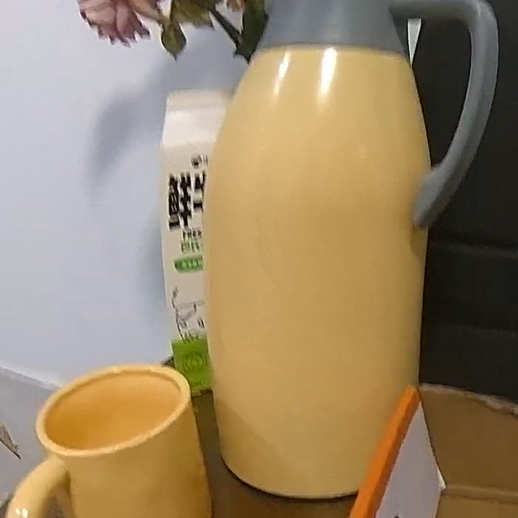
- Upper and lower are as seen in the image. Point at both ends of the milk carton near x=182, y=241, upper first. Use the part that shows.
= x=190, y=89 and x=194, y=393
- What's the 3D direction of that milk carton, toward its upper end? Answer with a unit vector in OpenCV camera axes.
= [-0.02, -0.98, -0.21]
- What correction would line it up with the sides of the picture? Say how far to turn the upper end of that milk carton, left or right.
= turn it right by 1°
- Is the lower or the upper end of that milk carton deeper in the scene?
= the lower end
